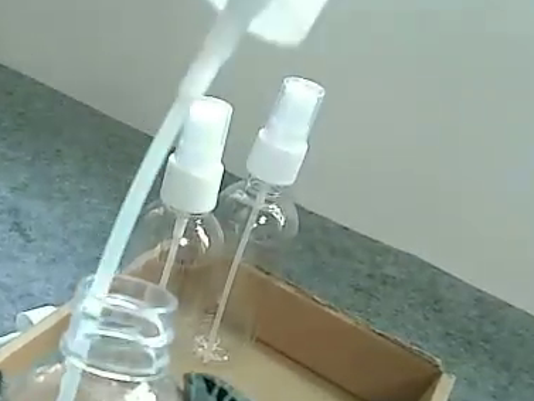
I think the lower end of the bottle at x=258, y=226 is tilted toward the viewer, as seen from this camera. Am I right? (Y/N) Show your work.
Ends: lower x=218, y=366; upper x=300, y=78
Axis, upper to lower (right, down, forward): (-0.24, 0.89, 0.39)
Result: N

